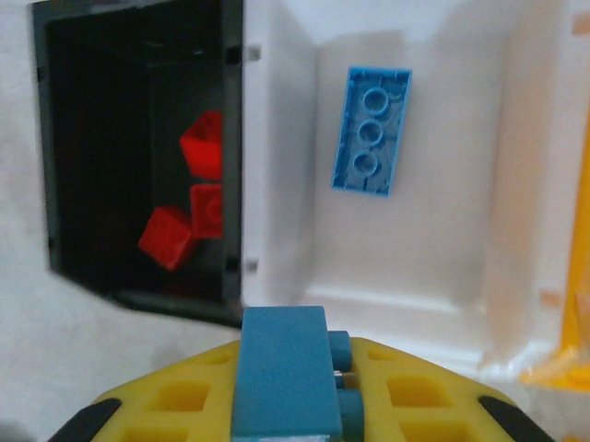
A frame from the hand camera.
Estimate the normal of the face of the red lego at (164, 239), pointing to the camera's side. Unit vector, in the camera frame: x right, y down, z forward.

[-0.22, 0.03, -0.97]

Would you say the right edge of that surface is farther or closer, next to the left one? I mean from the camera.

Closer.

